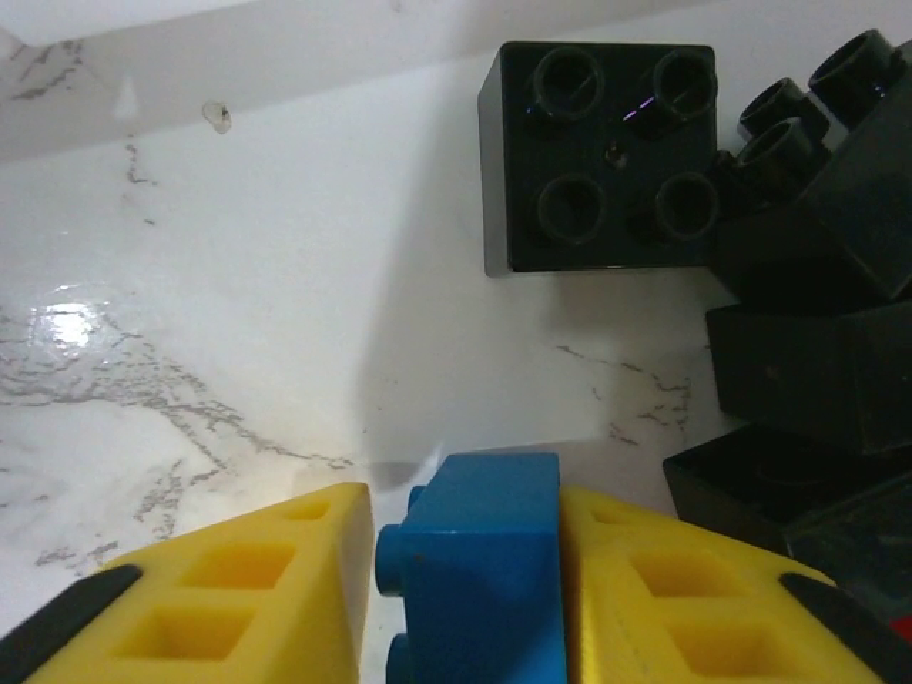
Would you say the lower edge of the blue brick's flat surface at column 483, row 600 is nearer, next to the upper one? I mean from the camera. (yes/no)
No.
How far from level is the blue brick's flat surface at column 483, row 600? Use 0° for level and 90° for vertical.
14°.
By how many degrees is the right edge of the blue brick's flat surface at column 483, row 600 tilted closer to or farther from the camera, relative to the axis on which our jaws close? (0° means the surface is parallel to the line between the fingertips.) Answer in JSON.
{"direction": "closer", "degrees": 4}
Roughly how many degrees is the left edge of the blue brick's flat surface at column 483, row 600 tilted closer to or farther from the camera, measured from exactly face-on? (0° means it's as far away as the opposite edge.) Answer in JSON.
{"direction": "farther", "degrees": 3}
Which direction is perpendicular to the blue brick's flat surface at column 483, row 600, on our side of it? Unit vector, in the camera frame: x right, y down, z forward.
(-0.09, 0.18, -0.98)
